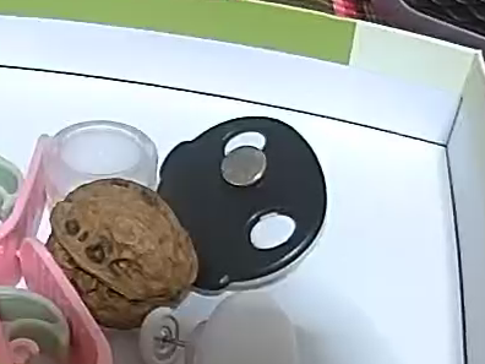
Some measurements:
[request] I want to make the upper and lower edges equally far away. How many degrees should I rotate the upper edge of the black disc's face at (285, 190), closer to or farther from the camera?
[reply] turn it closer to the camera by 38°
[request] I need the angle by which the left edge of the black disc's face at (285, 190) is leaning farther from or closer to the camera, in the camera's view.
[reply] farther by 12°
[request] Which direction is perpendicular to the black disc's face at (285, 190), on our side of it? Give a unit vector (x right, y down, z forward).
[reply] [-0.22, -0.62, -0.76]
